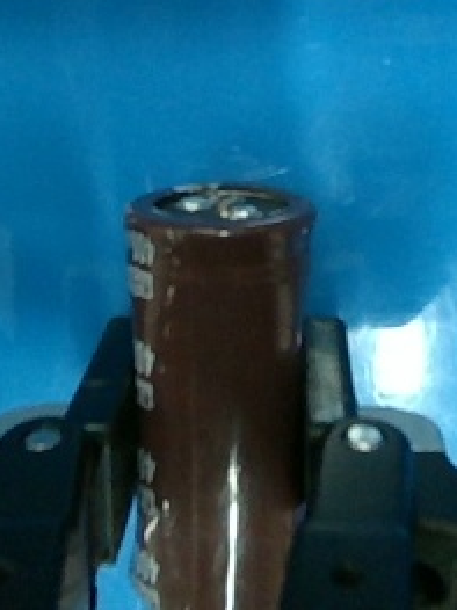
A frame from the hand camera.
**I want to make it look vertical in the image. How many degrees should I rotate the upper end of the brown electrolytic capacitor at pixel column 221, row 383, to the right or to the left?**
0 deg

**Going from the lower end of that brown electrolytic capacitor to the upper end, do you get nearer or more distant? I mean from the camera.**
nearer

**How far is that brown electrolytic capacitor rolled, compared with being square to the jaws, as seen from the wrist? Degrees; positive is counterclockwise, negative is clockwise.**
-1

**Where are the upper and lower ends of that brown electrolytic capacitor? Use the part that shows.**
column 221, row 186 and column 221, row 609

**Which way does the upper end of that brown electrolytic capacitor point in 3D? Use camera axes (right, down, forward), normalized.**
[-0.01, -0.94, -0.34]

